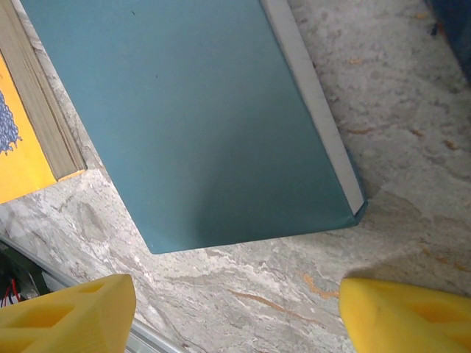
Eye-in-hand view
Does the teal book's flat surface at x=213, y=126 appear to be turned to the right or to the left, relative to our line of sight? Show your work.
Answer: Normal (right, down, forward): x=-0.54, y=0.37, z=-0.76
Result: left
